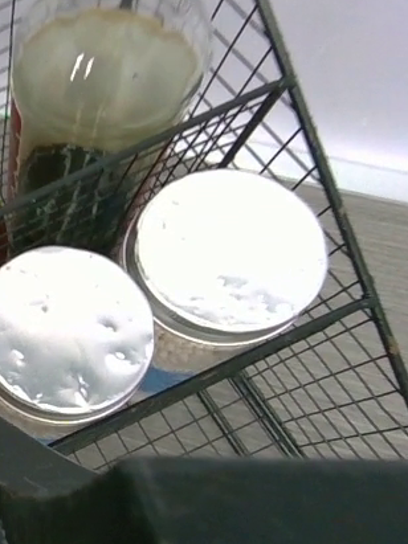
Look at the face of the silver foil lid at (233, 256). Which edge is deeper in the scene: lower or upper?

Upper.

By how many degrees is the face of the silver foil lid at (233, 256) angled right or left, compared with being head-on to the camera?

Right by 20°.

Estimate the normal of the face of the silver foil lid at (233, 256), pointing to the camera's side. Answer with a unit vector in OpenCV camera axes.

(0.29, -0.34, -0.89)

